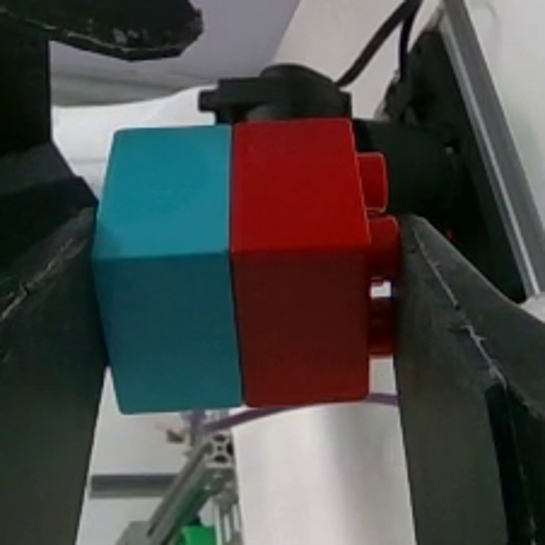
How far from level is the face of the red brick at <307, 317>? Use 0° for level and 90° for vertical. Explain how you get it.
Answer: Normal (right, down, forward): [0.00, 0.64, -0.76]
Up: [-0.94, -0.06, -0.33]
Result: 78 degrees
